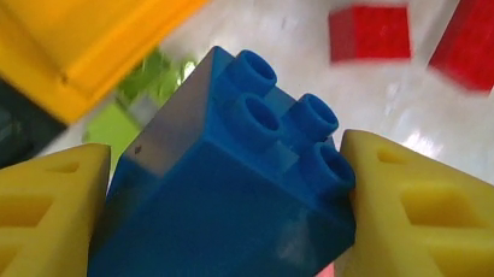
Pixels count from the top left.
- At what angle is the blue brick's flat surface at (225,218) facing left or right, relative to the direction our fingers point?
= 0 degrees
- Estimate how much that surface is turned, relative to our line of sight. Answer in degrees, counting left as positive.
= -1
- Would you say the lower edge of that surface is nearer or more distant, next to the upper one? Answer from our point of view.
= more distant
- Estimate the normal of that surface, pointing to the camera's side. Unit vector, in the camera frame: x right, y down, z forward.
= x=0.06, y=0.61, z=-0.79
